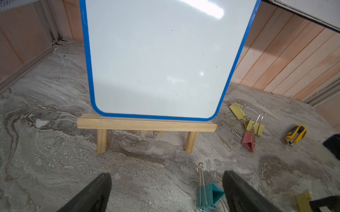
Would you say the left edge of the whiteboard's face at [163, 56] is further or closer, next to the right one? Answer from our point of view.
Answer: Closer.
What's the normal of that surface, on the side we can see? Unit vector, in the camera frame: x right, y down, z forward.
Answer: (0.20, 0.44, -0.88)
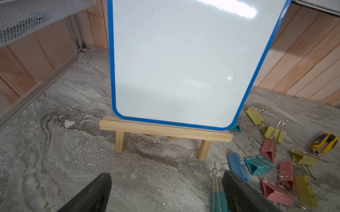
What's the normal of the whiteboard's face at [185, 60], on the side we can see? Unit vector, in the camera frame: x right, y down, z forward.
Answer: (0.09, 0.43, -0.90)
